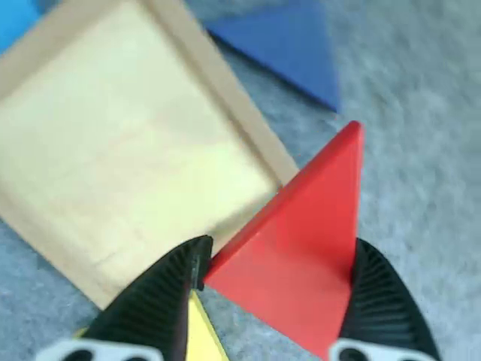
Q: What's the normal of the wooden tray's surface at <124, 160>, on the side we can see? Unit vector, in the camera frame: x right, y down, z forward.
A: (0.04, 0.29, -0.95)
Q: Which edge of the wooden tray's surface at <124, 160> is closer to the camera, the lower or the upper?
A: Upper.
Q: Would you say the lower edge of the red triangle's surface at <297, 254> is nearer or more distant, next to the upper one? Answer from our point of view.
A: More distant.
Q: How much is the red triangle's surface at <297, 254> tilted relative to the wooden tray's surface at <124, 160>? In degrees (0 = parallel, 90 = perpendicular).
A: 10°.
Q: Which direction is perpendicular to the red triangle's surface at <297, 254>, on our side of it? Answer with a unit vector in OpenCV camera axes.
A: (-0.05, 0.44, -0.90)
